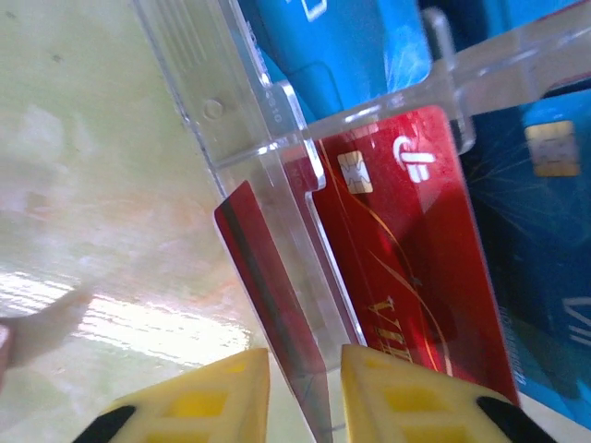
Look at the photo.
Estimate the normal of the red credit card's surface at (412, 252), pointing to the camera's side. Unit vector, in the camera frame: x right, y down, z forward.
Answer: [-0.73, 0.43, -0.53]
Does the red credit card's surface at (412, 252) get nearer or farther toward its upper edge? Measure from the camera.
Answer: nearer
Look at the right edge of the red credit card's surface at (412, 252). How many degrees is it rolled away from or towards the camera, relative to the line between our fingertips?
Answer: towards by 47°
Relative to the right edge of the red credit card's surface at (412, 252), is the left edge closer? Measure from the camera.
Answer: no
